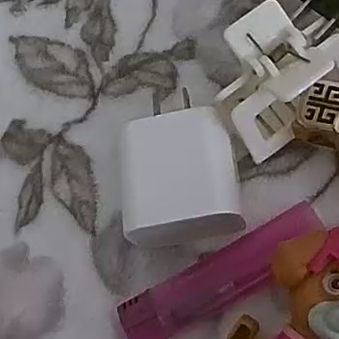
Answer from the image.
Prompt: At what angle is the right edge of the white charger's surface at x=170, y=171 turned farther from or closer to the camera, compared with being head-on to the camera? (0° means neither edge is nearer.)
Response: Closer by 16 degrees

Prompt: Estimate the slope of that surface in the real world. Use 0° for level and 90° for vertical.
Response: 1 degree

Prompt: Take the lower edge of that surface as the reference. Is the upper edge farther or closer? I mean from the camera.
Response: Farther

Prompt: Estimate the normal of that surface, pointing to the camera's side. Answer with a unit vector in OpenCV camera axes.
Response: [-0.26, -0.35, -0.90]

